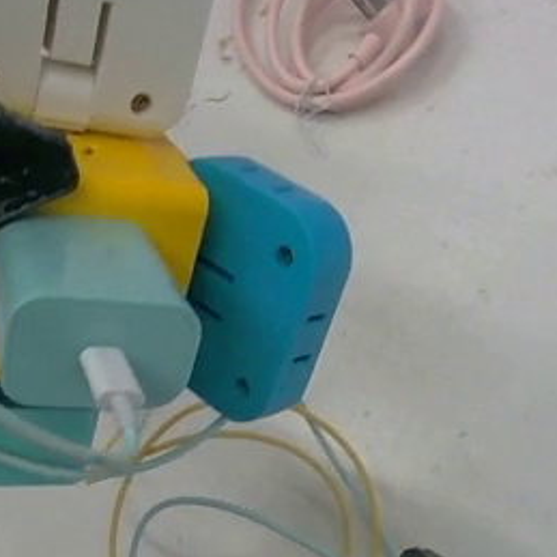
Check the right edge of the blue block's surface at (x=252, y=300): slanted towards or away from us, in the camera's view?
Towards.
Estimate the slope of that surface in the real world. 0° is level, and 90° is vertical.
39 deg.
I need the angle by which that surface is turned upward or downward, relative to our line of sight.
Down by 8 deg.
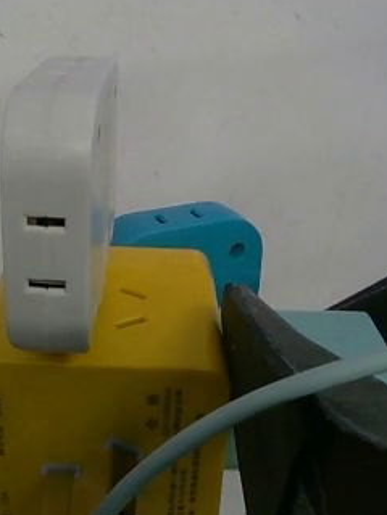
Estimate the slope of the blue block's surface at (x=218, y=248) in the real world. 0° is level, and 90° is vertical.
37 deg.
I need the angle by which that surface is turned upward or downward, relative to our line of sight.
Down by 26 deg.
